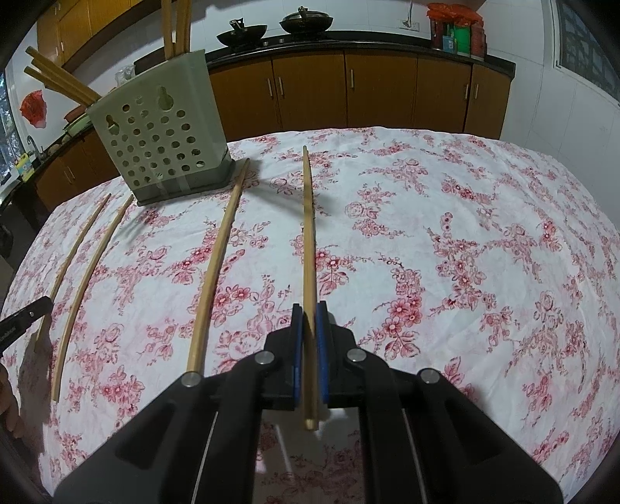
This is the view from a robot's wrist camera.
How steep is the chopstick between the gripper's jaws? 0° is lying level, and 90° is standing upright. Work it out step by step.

Ends: upper column 307, row 145; lower column 311, row 430
Axis, lower to upper (right, down, forward): [-0.01, -0.75, 0.66]
Up: [-0.09, -0.65, -0.76]
Result: 1 degree.

